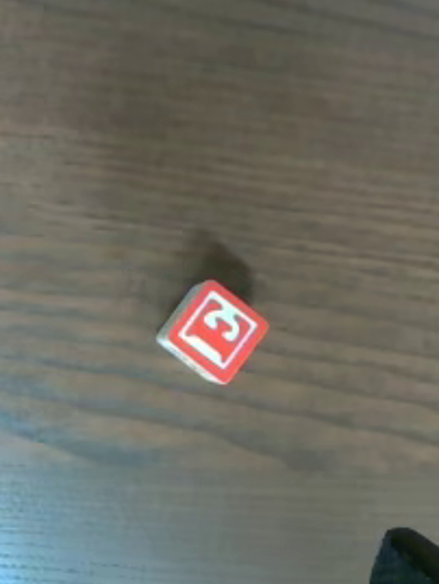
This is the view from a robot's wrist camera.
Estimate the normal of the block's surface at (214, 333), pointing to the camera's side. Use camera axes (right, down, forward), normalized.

x=0.20, y=-0.08, z=-0.98

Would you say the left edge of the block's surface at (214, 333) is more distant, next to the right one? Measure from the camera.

no

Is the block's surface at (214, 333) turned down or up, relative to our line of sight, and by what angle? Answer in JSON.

{"direction": "up", "degrees": 1}

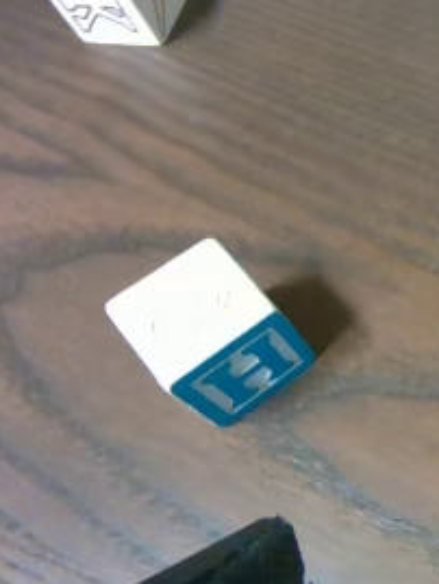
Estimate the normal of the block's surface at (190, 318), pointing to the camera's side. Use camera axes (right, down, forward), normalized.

x=-0.38, y=-0.47, z=-0.80

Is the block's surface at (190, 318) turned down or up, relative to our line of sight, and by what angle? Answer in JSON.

{"direction": "up", "degrees": 29}

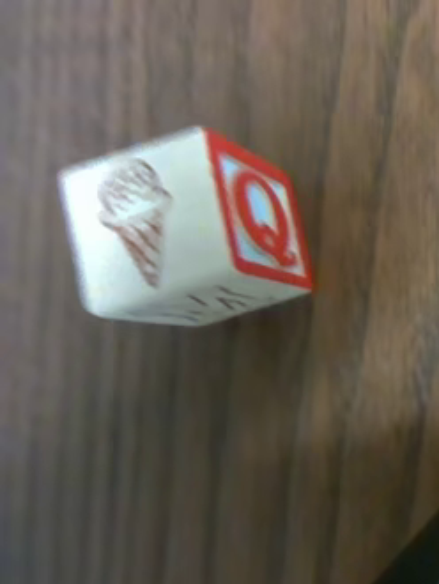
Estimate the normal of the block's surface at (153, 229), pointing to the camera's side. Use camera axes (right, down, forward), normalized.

x=-0.58, y=-0.09, z=-0.81

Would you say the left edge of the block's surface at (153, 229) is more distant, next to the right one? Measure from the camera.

yes

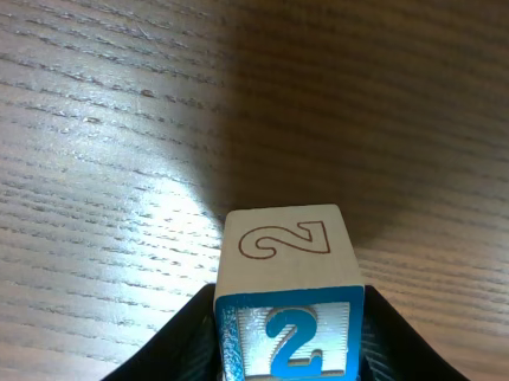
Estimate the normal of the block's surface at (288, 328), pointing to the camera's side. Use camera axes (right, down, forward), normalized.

x=-0.01, y=0.39, z=-0.92

